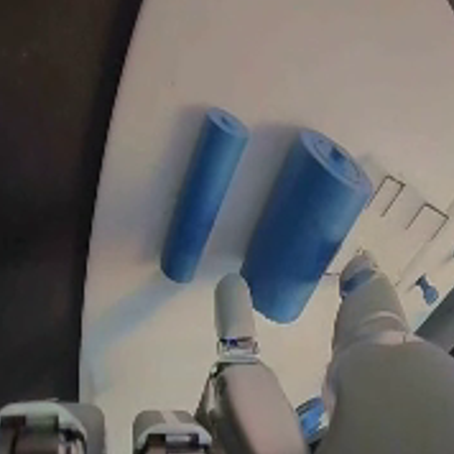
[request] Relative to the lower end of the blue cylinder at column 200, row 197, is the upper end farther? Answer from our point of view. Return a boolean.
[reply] false
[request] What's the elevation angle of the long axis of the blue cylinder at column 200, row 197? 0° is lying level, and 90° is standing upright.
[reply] 1 degree
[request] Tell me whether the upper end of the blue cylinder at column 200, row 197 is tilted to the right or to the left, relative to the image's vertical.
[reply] right
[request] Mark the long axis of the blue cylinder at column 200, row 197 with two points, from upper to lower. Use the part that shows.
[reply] column 232, row 115 and column 172, row 279
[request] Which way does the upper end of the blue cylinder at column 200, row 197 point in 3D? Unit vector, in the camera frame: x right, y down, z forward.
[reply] [0.40, -0.76, -0.51]
